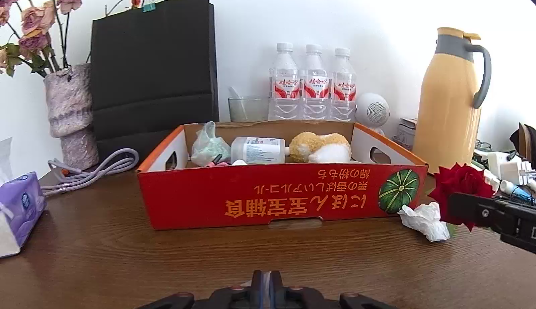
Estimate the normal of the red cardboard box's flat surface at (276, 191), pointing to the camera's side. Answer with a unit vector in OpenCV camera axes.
x=0.11, y=0.36, z=-0.93
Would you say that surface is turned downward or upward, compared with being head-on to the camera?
Downward.
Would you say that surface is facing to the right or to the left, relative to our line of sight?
To the right.
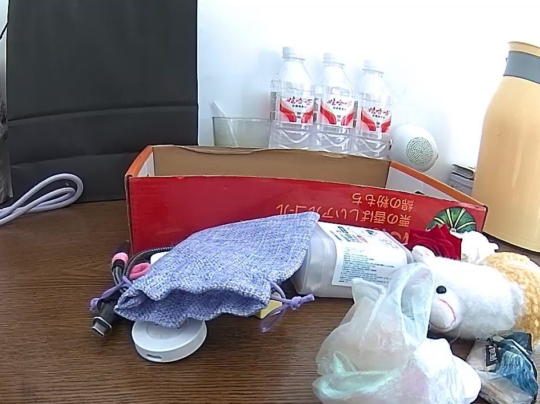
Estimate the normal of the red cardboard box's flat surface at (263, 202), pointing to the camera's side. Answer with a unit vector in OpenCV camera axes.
x=0.17, y=0.28, z=-0.95
